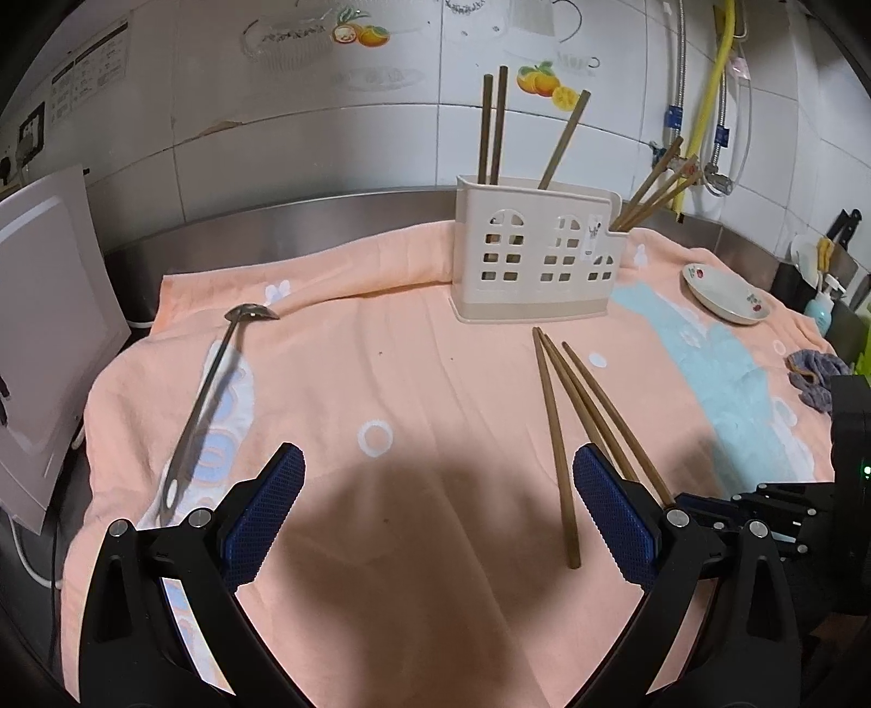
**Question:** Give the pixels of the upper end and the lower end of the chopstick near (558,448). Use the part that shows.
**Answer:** (533,328) and (573,568)

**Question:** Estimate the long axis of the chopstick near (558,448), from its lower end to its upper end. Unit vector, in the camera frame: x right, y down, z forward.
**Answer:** (0.10, -0.62, 0.77)

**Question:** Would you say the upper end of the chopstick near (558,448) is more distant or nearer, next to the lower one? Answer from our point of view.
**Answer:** more distant

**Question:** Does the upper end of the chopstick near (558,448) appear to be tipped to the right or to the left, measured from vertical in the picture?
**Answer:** left

